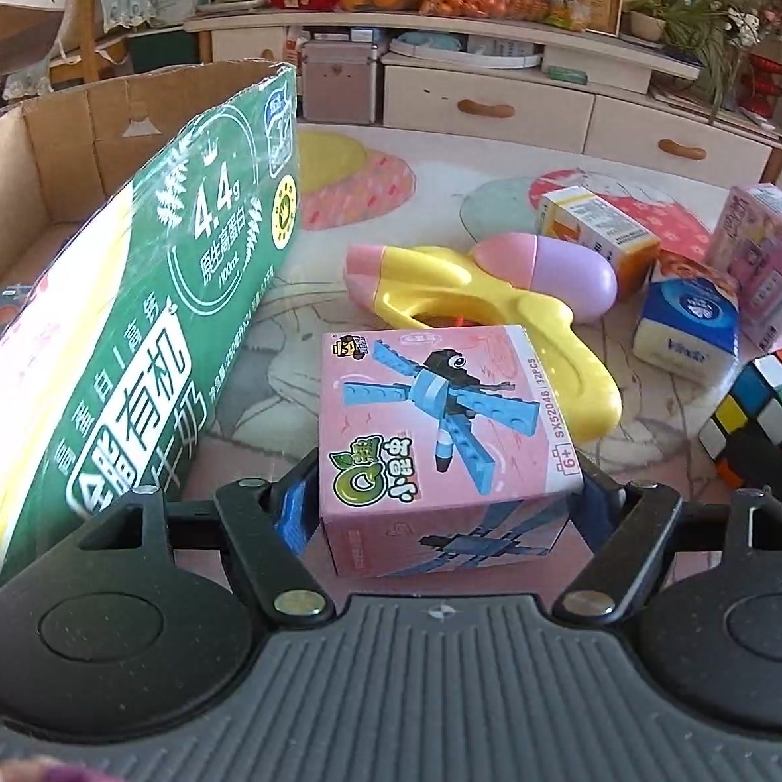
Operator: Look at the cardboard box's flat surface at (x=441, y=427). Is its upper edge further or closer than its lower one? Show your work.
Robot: Normal (right, down, forward): x=-0.03, y=-0.62, z=-0.79
Result: Further
